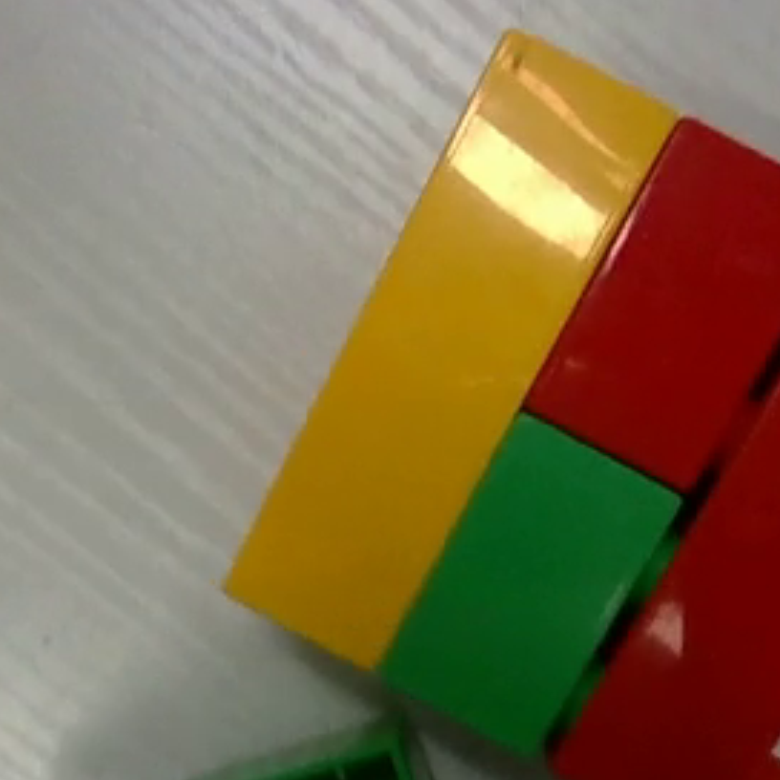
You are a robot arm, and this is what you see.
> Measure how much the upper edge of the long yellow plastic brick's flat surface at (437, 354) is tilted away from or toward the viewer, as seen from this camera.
8 degrees away
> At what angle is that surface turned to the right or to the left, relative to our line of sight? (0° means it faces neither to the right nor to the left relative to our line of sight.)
2 degrees left
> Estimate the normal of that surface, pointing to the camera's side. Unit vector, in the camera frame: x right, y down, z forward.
[-0.08, -0.10, -0.99]
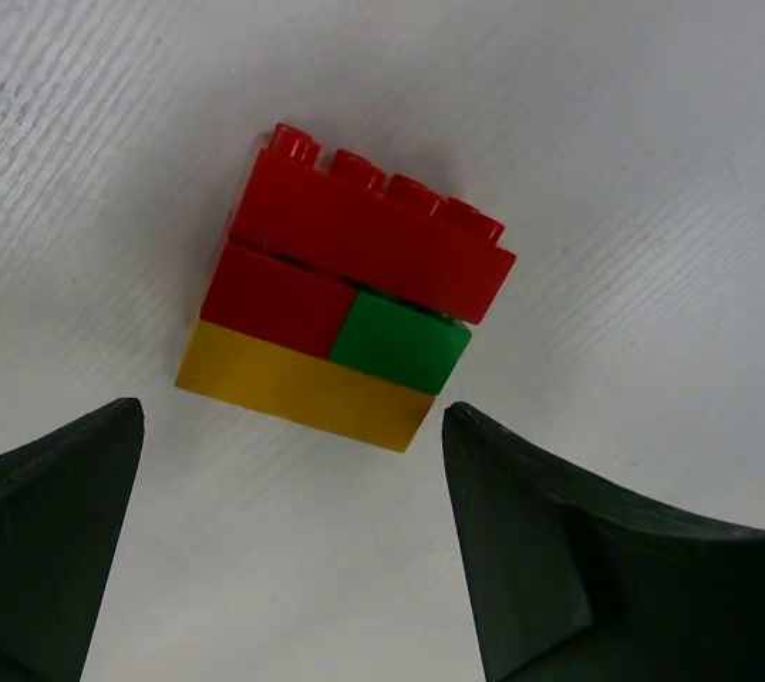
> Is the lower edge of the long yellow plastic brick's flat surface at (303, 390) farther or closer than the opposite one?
farther
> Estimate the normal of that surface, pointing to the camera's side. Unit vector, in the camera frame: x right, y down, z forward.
[0.20, 0.45, -0.87]
